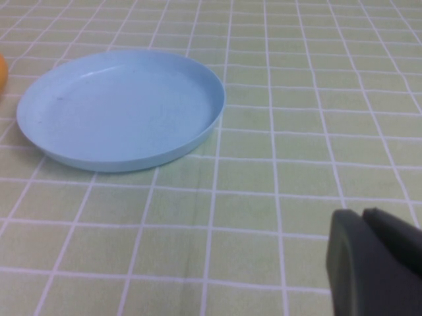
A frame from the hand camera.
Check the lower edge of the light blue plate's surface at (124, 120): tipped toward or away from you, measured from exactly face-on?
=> toward me
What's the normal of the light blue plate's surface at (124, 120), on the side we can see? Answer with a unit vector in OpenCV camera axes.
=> (0.02, -0.72, -0.69)
